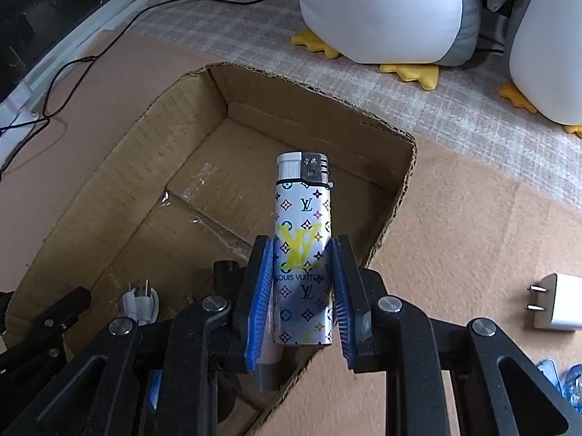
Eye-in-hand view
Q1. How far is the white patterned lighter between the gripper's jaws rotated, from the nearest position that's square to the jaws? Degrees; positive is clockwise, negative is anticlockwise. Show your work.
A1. Ends: upper <304, 152>; lower <301, 345>
Axis, lower to upper (right, down, forward): [0.02, -0.99, 0.15]
Fingers: [0.03, -0.42, 0.91]
Result: 1

